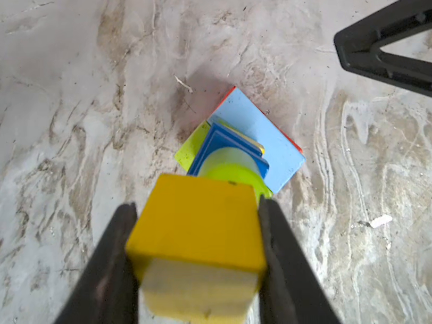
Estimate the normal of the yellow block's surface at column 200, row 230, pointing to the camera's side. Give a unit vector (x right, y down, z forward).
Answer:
x=0.10, y=-0.81, z=-0.58
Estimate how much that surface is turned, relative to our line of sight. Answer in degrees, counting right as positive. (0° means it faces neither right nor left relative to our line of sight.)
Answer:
7
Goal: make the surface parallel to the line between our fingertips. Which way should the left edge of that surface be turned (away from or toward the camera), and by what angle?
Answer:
Turn it 5° away from the camera
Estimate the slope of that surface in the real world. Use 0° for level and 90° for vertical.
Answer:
66°
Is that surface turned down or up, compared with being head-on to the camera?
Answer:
Up
